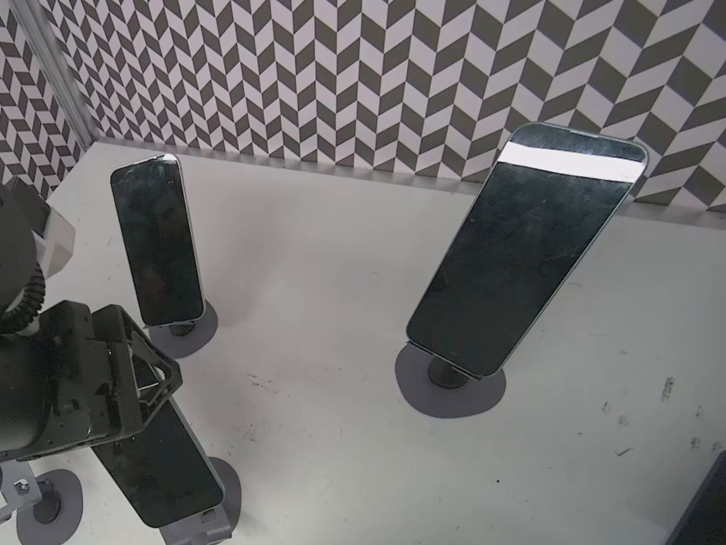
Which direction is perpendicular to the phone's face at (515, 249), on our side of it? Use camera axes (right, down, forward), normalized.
(-0.39, 0.09, -0.92)
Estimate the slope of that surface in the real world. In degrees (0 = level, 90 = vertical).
52°
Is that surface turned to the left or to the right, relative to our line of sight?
Left
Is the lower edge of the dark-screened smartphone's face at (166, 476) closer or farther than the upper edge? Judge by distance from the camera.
Farther
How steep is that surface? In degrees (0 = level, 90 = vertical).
60°
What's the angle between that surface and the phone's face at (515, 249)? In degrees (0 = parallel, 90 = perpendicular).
45°
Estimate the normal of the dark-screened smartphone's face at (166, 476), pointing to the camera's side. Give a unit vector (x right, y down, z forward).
(0.36, 0.26, -0.90)
